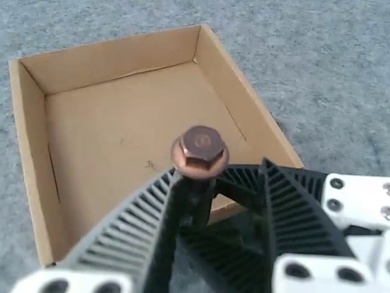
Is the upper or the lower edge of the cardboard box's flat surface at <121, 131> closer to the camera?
Lower
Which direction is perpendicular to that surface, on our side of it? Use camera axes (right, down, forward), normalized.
[0.03, -0.50, -0.87]
